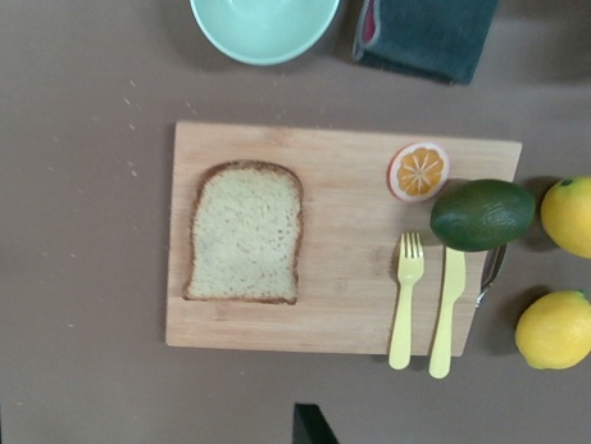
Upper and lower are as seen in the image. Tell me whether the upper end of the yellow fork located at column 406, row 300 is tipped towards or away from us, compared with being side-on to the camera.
towards us
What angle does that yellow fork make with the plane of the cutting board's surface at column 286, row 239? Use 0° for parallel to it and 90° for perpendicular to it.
3°
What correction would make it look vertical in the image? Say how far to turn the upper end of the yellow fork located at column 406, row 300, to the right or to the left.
turn it 7° to the left
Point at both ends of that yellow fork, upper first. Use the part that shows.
column 414, row 232 and column 397, row 369
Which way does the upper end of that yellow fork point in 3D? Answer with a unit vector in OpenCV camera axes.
x=0.02, y=-0.93, z=-0.38
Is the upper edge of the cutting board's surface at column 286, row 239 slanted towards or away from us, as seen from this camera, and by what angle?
21° towards us
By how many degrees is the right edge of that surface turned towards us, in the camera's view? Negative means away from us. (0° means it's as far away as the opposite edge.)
-12
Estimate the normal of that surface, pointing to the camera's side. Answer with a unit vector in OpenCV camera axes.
x=0.21, y=0.32, z=-0.92
